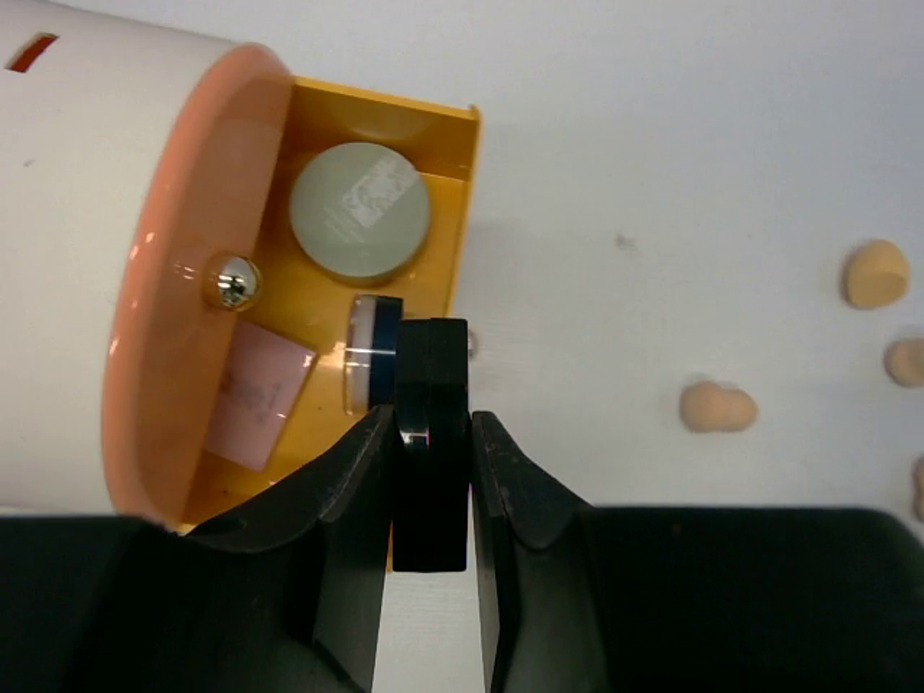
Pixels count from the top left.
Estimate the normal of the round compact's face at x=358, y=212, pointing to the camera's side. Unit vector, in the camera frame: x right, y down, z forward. [0.09, -0.09, -0.99]
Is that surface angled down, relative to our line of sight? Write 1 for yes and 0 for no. 0
